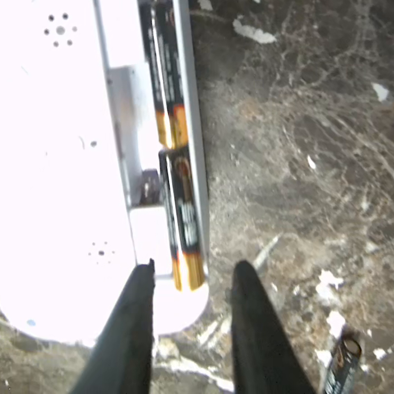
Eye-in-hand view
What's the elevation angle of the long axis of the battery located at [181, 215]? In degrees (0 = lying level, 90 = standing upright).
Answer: 5°.
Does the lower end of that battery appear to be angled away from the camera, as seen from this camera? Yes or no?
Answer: Yes.
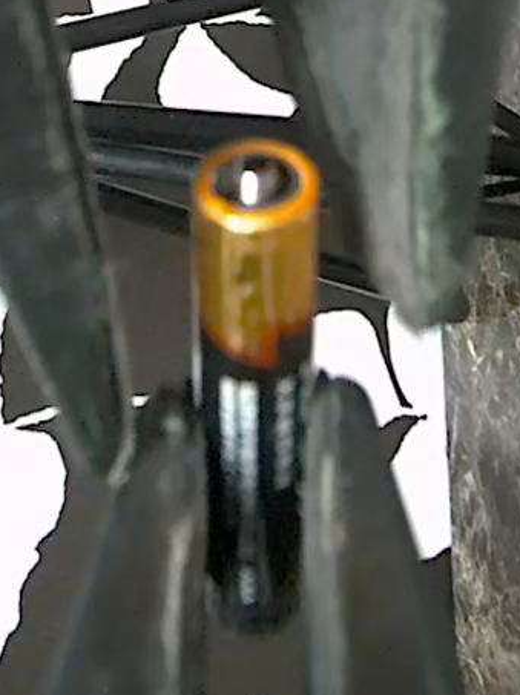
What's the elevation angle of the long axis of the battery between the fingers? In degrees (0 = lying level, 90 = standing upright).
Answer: 13°.
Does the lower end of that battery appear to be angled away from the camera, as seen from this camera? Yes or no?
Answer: Yes.
